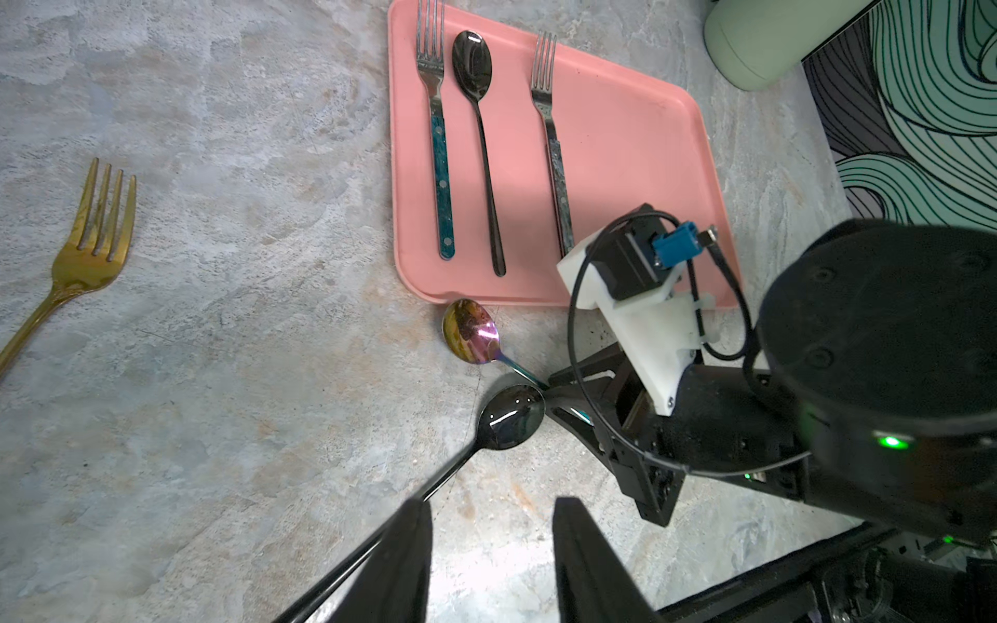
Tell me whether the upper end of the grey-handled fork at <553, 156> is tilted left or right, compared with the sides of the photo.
Left.
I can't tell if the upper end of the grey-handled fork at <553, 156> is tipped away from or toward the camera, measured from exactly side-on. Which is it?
Away.
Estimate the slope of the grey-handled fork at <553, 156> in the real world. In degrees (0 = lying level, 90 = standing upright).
1 degree.
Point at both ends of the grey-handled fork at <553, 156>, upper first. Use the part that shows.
<534, 35> and <569, 255>
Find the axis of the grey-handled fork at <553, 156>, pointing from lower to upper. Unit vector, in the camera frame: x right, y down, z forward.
(-0.11, -0.96, 0.25)
